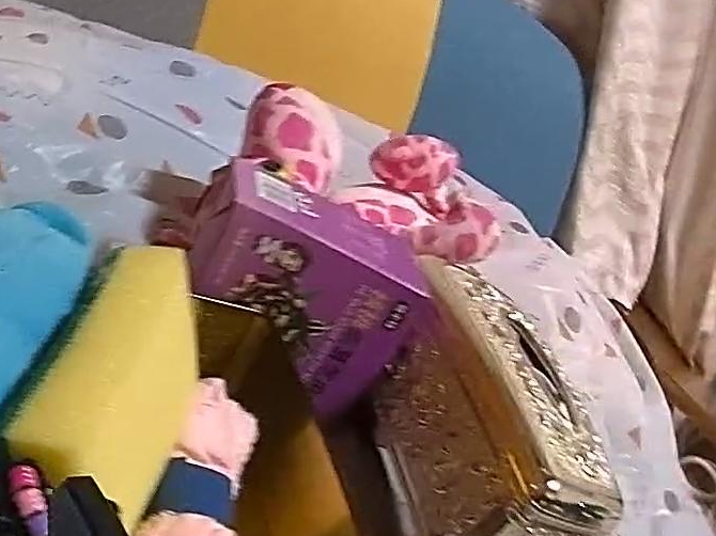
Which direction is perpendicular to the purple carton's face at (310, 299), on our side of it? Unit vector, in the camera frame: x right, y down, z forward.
x=0.19, y=0.47, z=-0.86
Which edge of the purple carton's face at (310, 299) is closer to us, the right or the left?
Left
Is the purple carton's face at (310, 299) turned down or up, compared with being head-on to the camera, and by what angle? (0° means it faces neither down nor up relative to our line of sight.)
Down by 31 degrees
